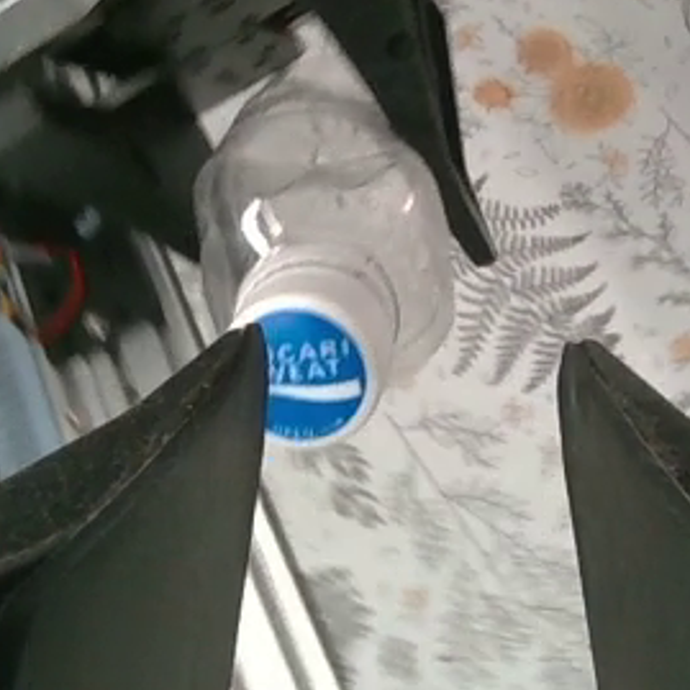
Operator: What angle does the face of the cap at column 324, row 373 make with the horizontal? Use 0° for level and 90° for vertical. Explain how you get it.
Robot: Normal (right, down, forward): (-0.12, 0.34, -0.93)
Up: (-0.31, -0.31, -0.90)
Result: 40 deg
